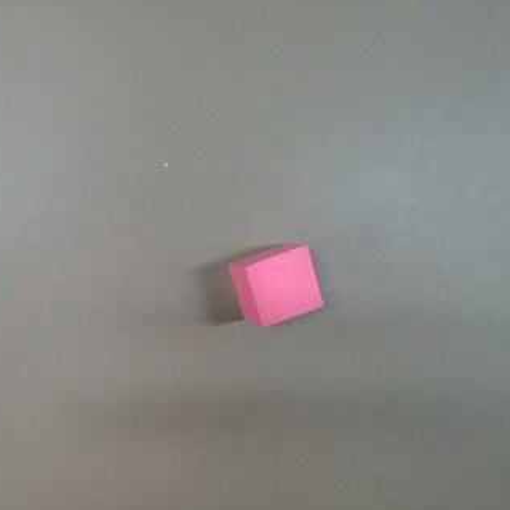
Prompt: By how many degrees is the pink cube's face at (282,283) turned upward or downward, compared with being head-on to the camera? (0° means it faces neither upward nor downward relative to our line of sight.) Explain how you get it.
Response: Normal (right, down, forward): x=0.28, y=0.02, z=-0.96
Result: 4 degrees downward

